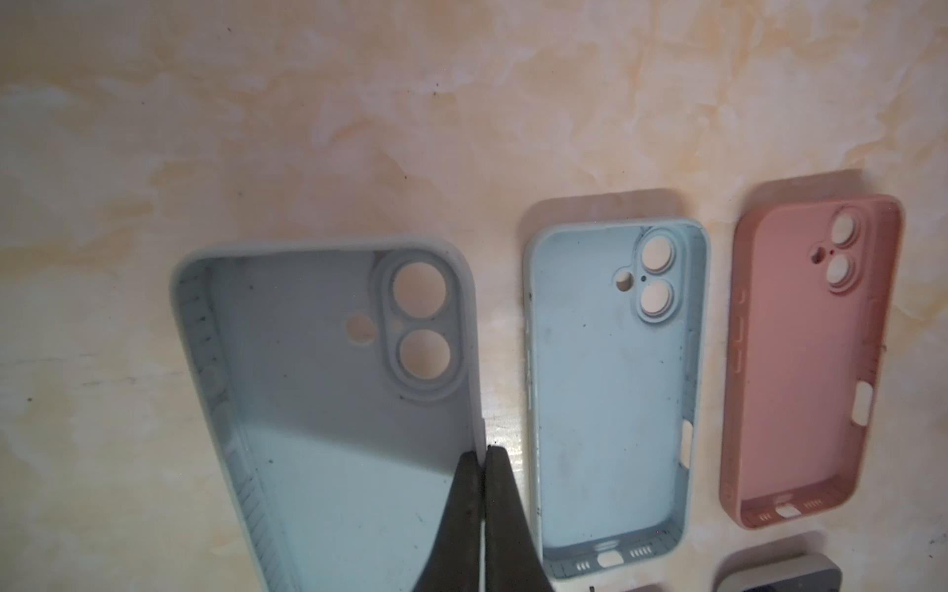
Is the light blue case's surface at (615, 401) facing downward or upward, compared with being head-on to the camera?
Down.

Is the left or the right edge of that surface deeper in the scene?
Right.

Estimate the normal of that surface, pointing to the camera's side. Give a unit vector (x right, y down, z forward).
[0.15, 0.23, -0.96]

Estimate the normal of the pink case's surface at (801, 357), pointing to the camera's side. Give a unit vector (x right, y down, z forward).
[0.16, 0.22, -0.96]

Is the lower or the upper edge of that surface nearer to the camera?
Upper.

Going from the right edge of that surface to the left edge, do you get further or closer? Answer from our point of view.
Closer.

